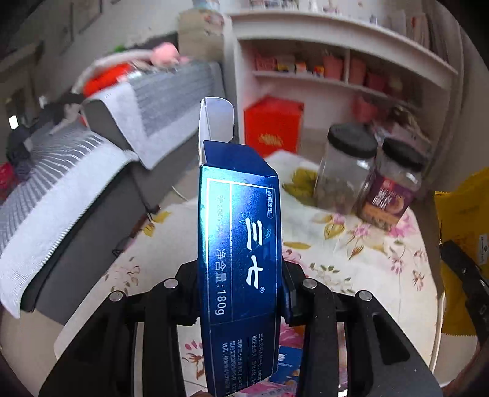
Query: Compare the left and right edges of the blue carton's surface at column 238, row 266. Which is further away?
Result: Right.
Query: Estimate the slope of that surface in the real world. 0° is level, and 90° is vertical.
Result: 45°.
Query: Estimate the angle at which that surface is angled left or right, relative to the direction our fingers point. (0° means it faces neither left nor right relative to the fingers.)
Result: Right by 29°.
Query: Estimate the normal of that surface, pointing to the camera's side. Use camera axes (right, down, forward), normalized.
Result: (0.48, -0.18, -0.86)
